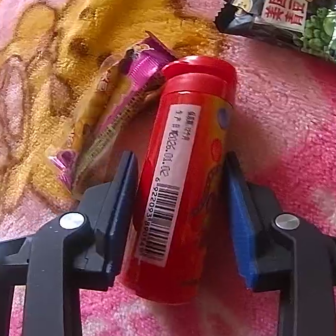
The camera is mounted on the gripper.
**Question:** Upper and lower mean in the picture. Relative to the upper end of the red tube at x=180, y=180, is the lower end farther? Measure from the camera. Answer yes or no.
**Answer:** No.

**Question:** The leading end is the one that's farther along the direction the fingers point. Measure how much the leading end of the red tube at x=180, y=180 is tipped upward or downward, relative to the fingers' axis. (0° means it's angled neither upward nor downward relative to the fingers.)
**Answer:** Upward by 49°.

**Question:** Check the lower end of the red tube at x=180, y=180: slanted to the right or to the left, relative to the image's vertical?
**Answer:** To the left.

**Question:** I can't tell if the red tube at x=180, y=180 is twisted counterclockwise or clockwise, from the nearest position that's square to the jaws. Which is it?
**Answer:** Clockwise.

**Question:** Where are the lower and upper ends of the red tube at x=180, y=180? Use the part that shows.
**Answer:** x=159, y=303 and x=200, y=54

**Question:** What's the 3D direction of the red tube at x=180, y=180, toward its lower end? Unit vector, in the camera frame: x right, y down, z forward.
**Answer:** (-0.17, 0.97, -0.18)

